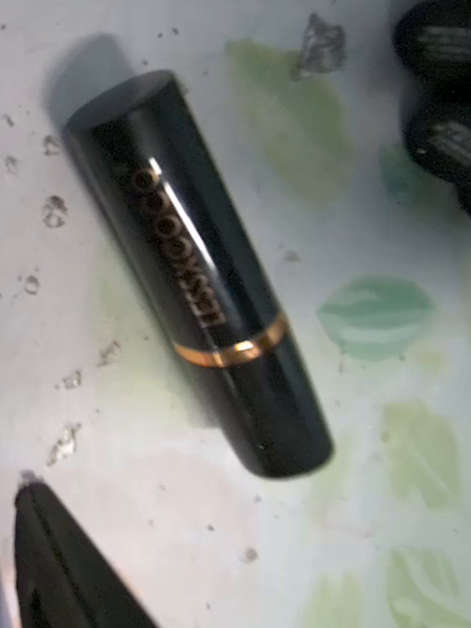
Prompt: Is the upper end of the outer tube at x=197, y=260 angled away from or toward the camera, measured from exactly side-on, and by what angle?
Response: 31° toward

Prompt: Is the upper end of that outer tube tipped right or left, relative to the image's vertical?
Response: left

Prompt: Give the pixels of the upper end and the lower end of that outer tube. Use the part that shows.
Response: x=117, y=86 and x=295, y=475

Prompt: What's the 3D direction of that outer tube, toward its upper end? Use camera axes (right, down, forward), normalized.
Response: [-0.29, -0.78, -0.55]

